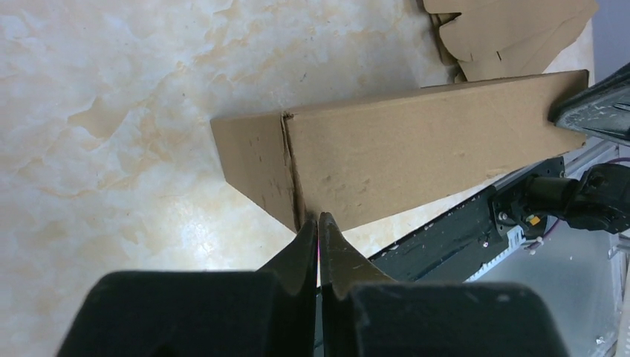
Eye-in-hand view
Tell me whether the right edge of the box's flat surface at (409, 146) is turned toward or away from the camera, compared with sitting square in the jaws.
Away from the camera

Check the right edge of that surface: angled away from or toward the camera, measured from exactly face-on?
Away from the camera

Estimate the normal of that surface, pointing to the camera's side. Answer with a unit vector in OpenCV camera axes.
x=0.43, y=0.07, z=-0.90

